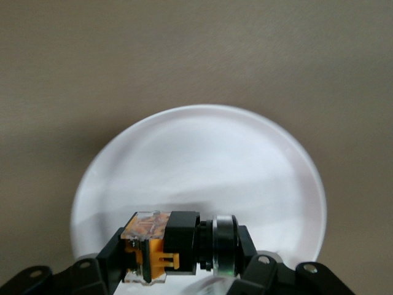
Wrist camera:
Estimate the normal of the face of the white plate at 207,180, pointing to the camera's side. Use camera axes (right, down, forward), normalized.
(0.07, 0.21, -0.98)

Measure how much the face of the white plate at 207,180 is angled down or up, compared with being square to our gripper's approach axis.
6° down.

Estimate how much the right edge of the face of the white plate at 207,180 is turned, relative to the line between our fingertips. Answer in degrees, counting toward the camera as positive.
-4

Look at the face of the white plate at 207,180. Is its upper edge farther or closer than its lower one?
Closer.

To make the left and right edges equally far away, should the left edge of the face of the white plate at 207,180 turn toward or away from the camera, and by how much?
Turn it 7° away from the camera.

